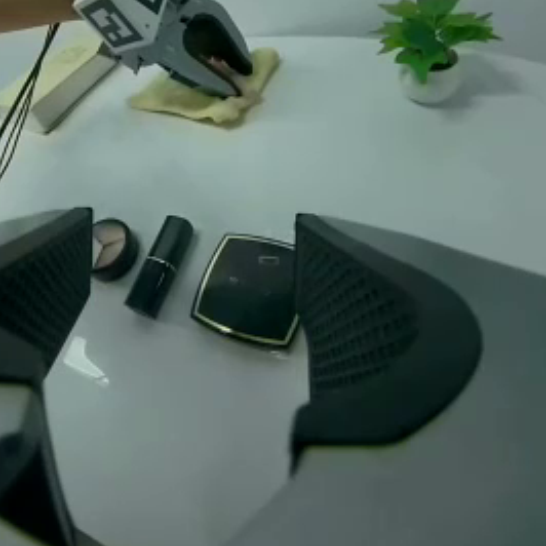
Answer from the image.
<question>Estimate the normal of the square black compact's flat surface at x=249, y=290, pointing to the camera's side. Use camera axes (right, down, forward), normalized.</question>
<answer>x=-0.10, y=-0.36, z=-0.93</answer>
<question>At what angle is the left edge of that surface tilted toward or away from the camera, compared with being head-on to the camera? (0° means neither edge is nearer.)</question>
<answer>away from the camera by 9°</answer>
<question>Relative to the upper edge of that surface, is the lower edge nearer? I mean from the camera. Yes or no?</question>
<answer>yes</answer>
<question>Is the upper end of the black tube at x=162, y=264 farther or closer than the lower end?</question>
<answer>farther</answer>
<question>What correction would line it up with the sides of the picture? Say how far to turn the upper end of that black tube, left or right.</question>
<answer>turn it left by 26°</answer>
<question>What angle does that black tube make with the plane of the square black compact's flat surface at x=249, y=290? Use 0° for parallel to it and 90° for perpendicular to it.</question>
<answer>1°</answer>
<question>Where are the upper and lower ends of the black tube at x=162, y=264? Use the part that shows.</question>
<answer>x=184, y=218 and x=138, y=312</answer>
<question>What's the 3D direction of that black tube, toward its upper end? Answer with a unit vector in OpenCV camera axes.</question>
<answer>x=0.23, y=-0.91, z=0.34</answer>
